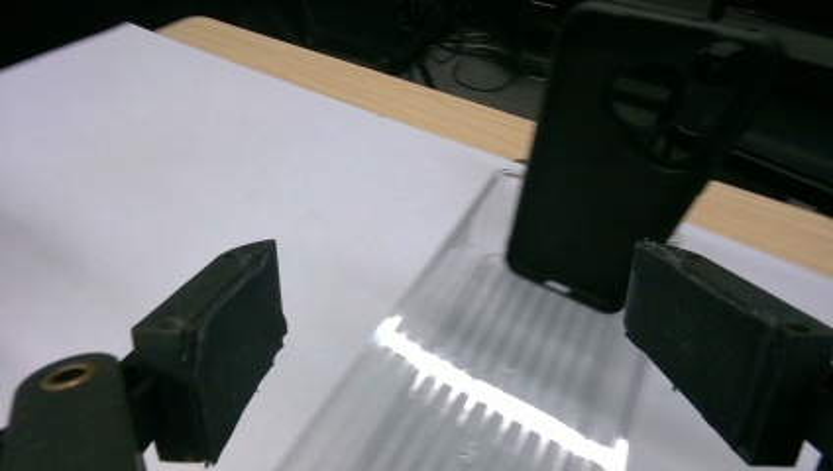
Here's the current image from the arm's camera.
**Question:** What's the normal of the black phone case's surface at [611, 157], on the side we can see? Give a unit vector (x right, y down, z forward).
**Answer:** (-0.47, 0.63, -0.61)

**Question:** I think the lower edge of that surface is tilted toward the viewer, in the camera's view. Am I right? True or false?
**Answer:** False

